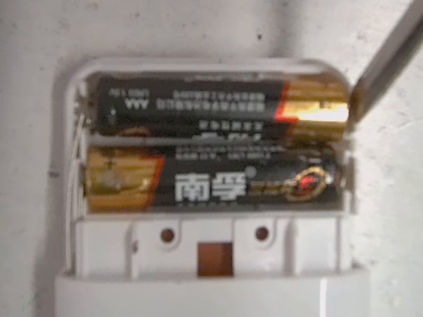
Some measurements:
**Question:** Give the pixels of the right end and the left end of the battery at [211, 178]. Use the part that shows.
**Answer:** [340, 174] and [85, 182]

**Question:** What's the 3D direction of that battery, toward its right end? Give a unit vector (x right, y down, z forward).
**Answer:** [0.99, -0.03, 0.10]

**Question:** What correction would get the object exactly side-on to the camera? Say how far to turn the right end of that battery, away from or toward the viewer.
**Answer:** turn it toward the viewer by 6°

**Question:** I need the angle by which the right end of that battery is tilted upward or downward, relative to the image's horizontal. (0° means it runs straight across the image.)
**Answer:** up by 2°

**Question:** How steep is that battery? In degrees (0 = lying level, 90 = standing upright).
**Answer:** 1°

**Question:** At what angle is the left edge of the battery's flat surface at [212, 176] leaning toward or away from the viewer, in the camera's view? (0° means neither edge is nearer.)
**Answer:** toward by 6°

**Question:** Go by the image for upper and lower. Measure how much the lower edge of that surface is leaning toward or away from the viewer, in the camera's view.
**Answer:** toward by 1°

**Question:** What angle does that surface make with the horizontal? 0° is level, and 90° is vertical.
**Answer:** 6°

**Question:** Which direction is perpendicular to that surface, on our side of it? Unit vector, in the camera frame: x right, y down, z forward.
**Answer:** [0.10, -0.05, -0.99]

